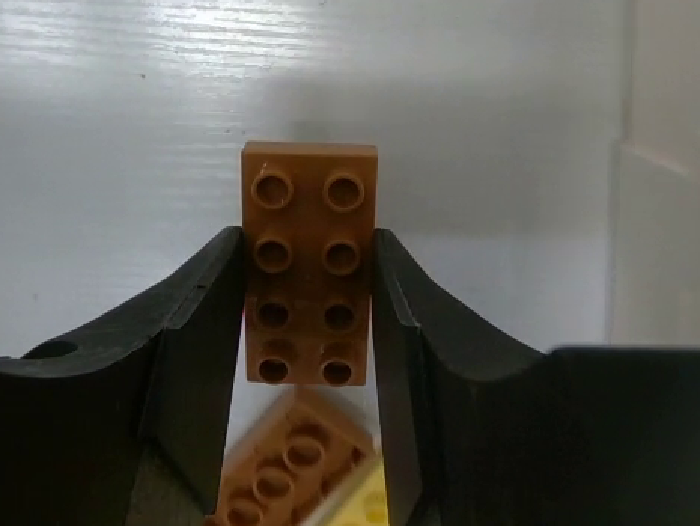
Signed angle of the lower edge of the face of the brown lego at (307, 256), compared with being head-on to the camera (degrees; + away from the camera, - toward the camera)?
19
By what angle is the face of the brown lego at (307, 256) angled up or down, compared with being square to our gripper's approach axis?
39 degrees up
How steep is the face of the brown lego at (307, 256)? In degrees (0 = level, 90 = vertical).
5 degrees
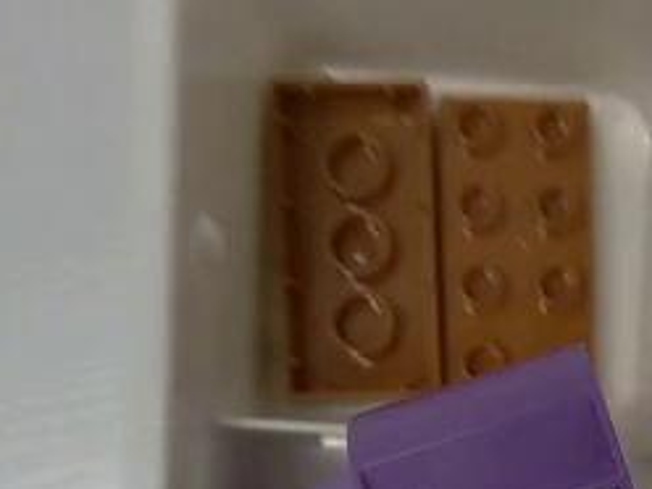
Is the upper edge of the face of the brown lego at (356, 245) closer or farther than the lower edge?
farther
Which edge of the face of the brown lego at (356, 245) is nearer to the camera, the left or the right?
right
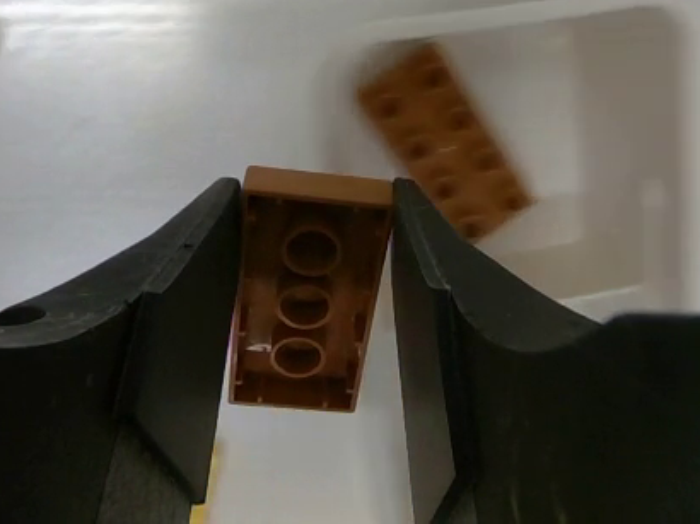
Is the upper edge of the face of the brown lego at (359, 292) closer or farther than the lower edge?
closer
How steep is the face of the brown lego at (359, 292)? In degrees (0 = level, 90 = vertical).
11 degrees
